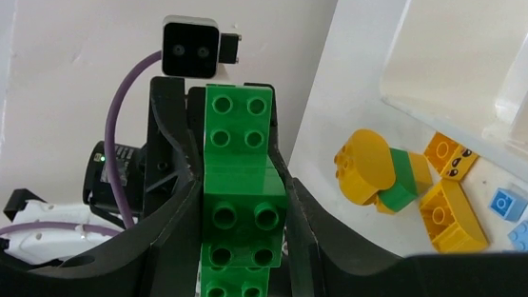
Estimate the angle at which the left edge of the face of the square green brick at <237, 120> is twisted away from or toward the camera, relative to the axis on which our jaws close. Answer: toward by 6 degrees
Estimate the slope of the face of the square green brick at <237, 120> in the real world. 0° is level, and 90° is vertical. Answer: 83 degrees
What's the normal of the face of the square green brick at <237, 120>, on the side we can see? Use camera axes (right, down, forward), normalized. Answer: (0.10, 0.03, -0.99)
